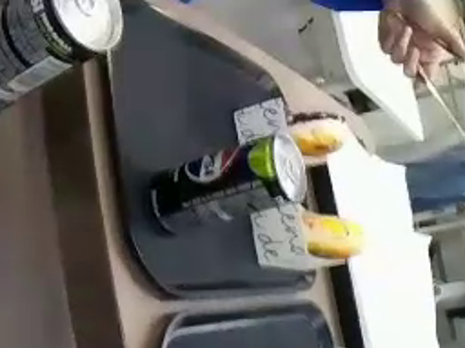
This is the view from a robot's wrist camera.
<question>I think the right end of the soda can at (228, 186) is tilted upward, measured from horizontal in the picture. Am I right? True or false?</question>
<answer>True.</answer>
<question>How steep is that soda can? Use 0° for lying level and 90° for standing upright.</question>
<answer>82°.</answer>
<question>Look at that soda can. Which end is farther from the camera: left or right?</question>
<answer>The left end.</answer>
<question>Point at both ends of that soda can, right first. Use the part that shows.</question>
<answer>(304, 165) and (152, 208)</answer>
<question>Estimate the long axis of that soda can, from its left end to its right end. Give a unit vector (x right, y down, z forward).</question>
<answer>x=0.79, y=-0.22, z=-0.58</answer>
